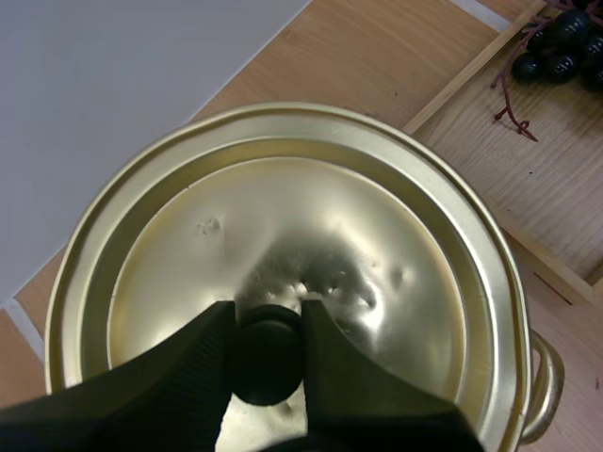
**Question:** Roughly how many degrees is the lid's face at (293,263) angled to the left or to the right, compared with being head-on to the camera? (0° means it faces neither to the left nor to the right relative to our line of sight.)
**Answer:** left by 7 deg

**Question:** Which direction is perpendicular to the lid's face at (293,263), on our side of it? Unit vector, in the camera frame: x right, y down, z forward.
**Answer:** (-0.10, -0.05, -0.99)

